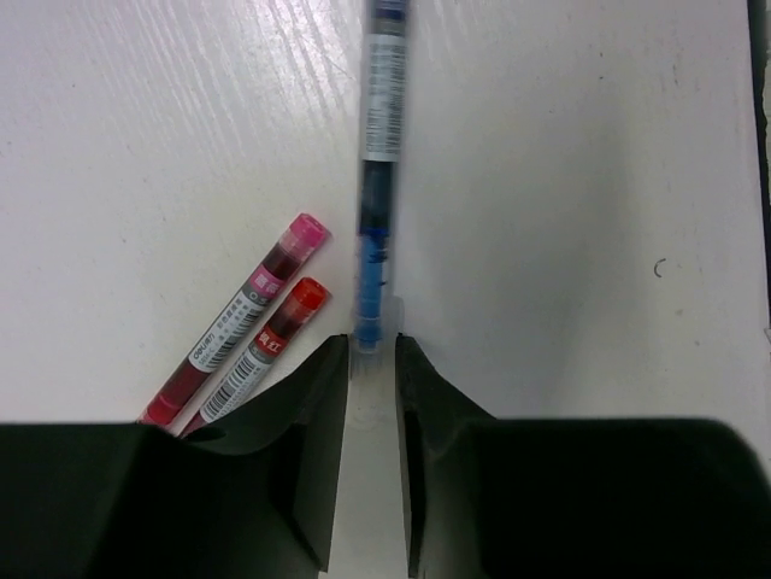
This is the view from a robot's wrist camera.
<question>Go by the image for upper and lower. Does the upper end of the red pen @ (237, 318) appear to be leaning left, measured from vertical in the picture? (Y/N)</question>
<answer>N</answer>
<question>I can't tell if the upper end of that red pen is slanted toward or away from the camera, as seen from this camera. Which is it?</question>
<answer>Toward</answer>
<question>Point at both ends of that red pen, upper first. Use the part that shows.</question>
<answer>(317, 220) and (148, 427)</answer>
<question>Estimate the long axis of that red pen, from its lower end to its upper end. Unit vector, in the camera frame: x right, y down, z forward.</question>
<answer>x=0.65, y=-0.71, z=-0.27</answer>
